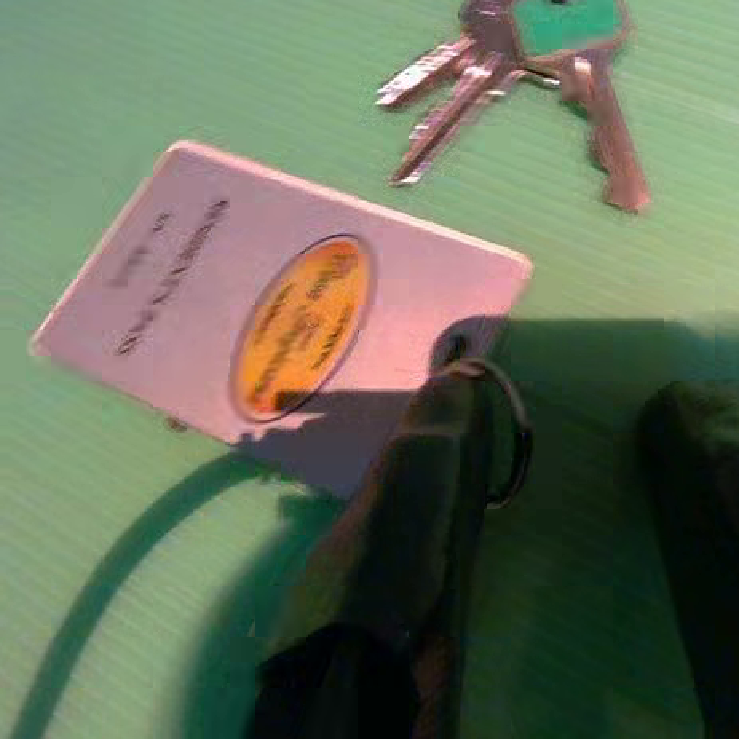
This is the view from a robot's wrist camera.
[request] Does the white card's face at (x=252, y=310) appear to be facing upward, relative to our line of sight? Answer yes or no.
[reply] yes
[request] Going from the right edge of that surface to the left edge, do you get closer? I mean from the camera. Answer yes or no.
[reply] no
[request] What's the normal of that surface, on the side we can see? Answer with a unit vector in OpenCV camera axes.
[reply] (-0.39, -0.27, -0.88)
